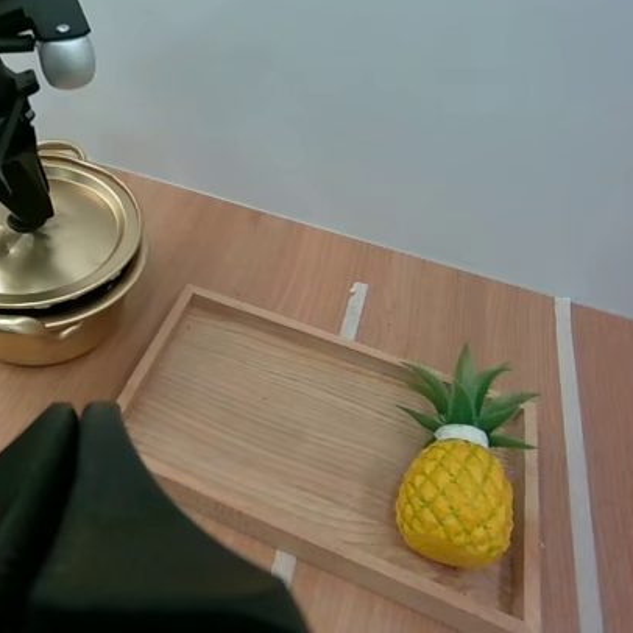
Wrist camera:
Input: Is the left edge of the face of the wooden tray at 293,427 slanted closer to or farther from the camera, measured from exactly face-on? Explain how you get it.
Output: Normal (right, down, forward): x=0.22, y=-0.67, z=-0.71
Result: Closer to the camera
